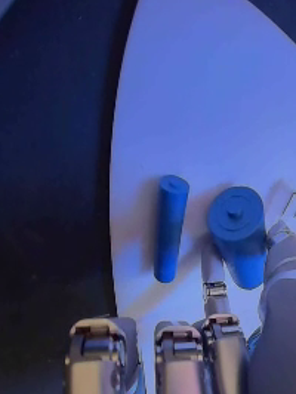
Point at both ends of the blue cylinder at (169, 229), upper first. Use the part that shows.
(175, 175) and (165, 282)
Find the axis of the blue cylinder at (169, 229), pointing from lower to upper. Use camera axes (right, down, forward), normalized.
(0.04, -0.86, -0.51)
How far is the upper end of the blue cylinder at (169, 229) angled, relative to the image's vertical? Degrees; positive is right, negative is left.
5
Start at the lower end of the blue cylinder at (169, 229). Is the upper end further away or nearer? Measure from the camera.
nearer
